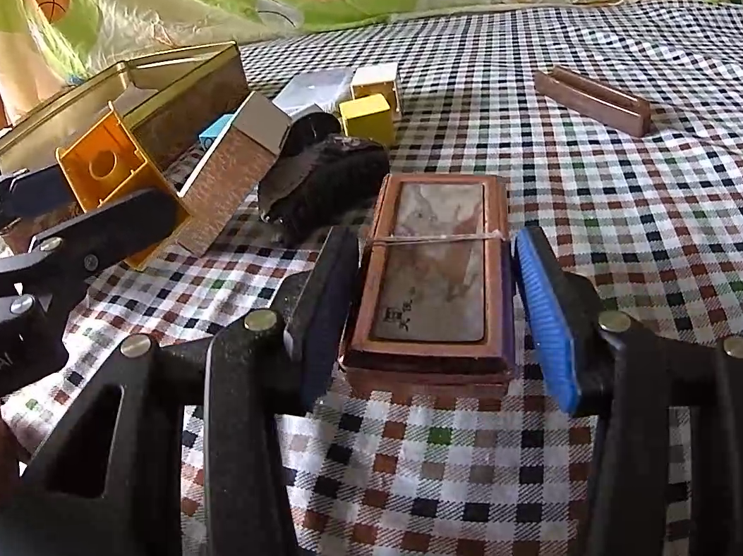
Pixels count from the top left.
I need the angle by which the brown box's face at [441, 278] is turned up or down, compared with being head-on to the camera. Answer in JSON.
{"direction": "up", "degrees": 37}
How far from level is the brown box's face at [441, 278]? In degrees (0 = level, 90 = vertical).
7 degrees
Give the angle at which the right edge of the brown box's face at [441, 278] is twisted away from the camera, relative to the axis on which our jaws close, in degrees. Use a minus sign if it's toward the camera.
-4
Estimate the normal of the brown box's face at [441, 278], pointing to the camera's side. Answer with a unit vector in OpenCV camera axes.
[-0.16, -0.60, -0.78]
